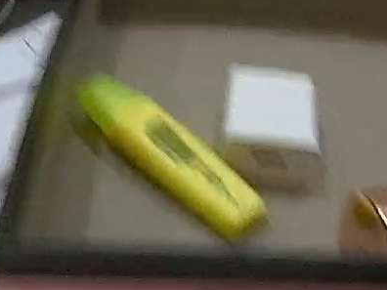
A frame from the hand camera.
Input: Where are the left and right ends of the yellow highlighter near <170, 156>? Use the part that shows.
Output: <84, 82> and <254, 231>
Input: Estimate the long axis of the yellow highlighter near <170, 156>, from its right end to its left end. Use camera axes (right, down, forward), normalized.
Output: (-0.66, -0.57, 0.48)
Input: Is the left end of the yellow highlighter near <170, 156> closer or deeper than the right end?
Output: Deeper
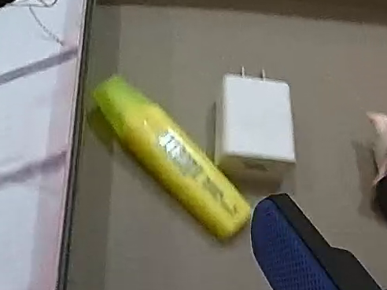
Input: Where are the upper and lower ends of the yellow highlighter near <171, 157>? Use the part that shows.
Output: <100, 82> and <240, 232>
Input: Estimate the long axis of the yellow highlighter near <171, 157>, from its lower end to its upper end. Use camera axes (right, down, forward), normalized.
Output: (-0.69, -0.70, 0.19)
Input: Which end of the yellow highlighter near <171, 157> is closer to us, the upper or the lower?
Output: The lower end
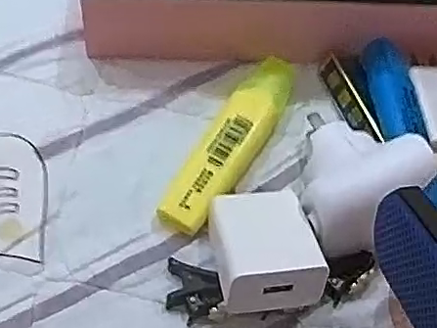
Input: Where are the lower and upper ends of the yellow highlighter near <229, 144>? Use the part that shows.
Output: <170, 225> and <285, 62>
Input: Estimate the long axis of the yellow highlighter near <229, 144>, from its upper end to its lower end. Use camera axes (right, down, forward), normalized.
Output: (-0.52, 0.73, -0.45)
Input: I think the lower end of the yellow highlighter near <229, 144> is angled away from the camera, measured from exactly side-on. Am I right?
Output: No
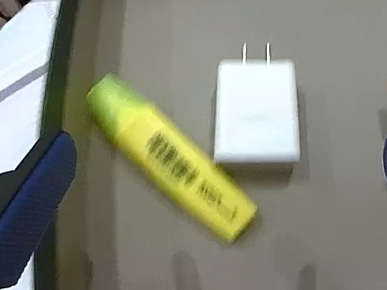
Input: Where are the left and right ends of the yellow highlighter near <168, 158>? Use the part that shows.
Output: <95, 84> and <246, 227>
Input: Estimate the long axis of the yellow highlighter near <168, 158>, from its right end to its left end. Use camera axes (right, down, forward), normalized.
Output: (-0.72, -0.67, 0.19)
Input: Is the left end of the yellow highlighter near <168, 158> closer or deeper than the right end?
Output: Deeper
